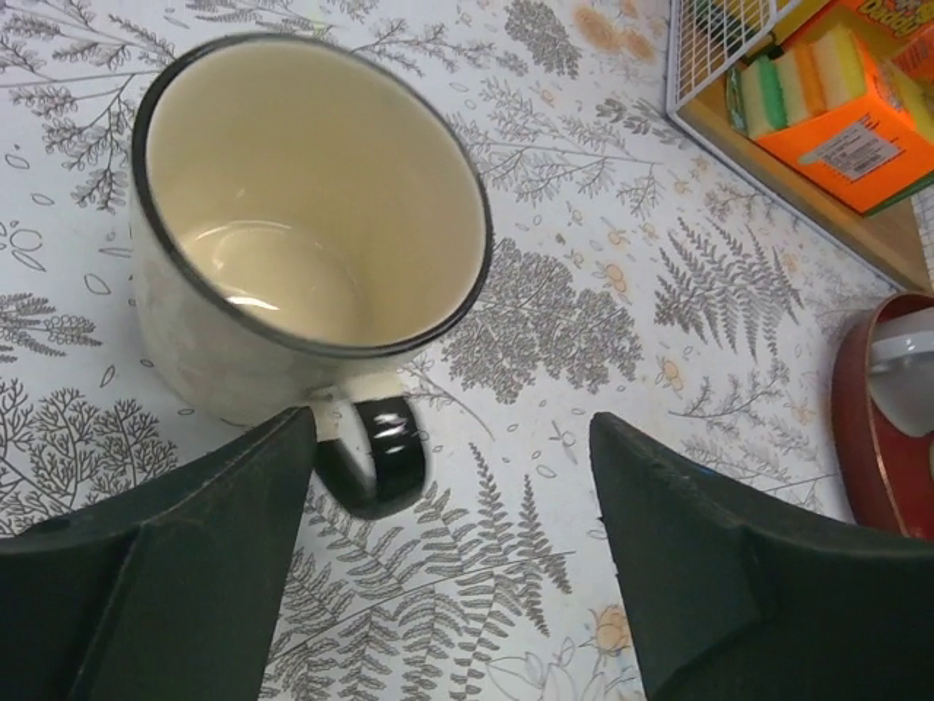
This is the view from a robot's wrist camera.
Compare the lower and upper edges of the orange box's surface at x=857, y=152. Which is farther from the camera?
lower
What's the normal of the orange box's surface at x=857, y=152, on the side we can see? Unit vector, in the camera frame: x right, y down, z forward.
(-0.12, 0.88, -0.45)
